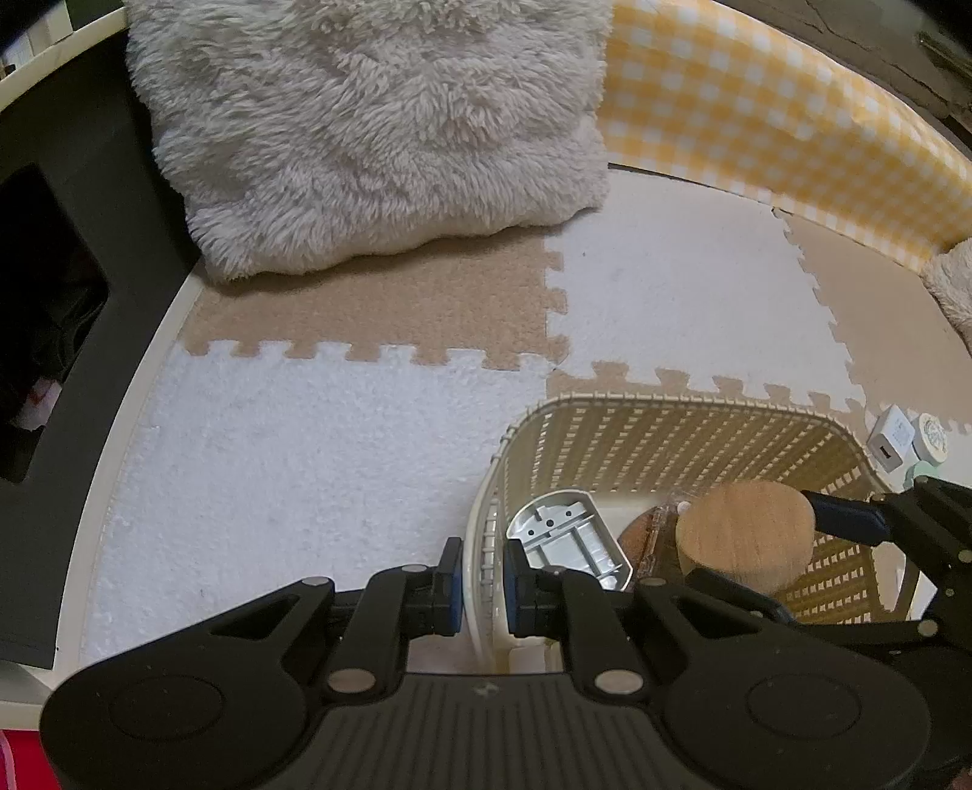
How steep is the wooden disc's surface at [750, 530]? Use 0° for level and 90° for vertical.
28°.
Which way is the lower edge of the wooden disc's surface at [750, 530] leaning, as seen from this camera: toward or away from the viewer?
Toward the viewer.
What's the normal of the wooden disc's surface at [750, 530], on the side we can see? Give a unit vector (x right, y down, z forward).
(-0.33, -0.74, -0.59)
